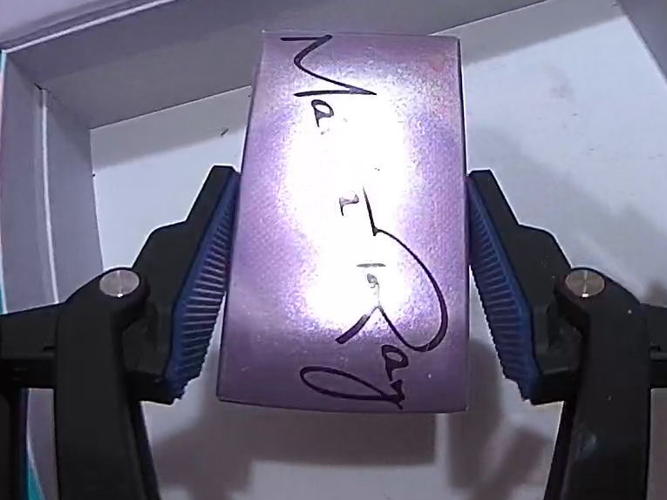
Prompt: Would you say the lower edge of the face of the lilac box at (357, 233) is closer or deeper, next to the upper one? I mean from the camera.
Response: Closer

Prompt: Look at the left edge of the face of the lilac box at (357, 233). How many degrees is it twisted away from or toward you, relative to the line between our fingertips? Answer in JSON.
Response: {"direction": "none", "degrees": 0}

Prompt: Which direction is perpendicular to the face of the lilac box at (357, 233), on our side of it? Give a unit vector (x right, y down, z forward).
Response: [-0.01, -0.18, -0.98]

